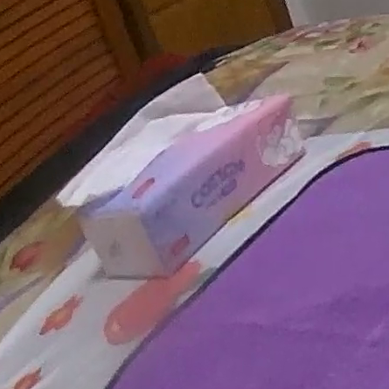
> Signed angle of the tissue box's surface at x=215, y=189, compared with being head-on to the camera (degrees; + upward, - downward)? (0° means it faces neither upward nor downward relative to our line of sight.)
1
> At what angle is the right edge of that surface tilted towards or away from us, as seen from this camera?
40° away
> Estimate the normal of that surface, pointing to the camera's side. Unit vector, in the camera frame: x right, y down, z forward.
(0.61, -0.01, -0.79)
